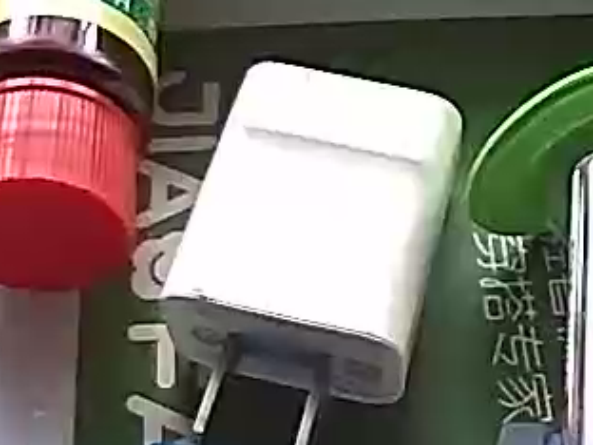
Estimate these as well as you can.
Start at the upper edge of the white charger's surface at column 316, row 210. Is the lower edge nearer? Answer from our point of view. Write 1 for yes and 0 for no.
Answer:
1
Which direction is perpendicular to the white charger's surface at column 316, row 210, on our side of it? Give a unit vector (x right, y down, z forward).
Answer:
[-0.06, -0.53, -0.85]
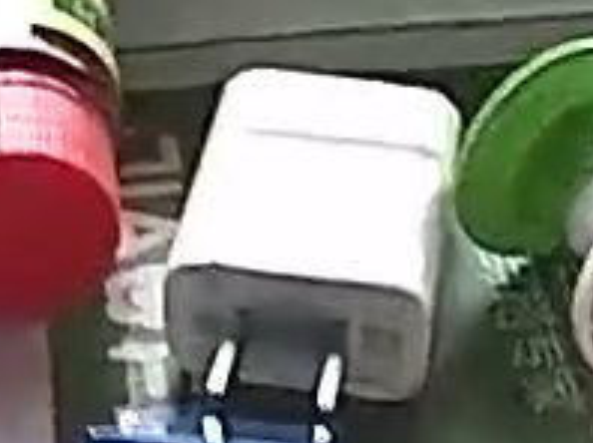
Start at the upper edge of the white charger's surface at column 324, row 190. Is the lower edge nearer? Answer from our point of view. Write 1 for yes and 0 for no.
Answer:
1
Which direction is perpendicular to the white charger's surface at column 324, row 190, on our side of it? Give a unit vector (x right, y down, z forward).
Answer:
[0.00, -0.76, -0.66]
